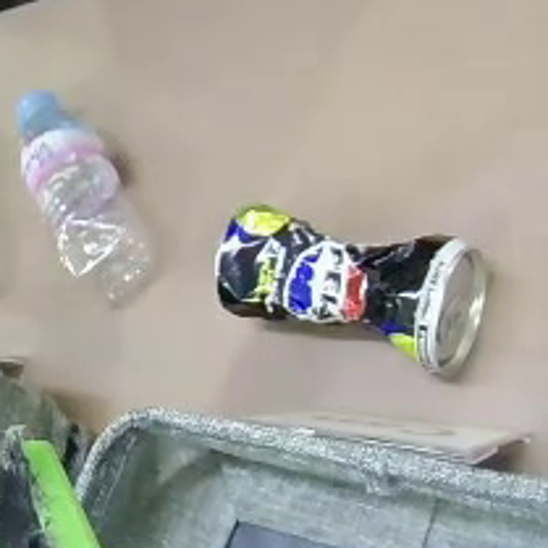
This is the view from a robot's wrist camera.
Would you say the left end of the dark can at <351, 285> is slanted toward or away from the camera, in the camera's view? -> Away.
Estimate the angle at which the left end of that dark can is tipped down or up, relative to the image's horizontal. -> 12° up.
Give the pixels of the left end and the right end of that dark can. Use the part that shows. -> <216, 257> and <484, 314>
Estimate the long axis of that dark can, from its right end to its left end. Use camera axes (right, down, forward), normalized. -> x=-0.79, y=-0.16, z=0.60
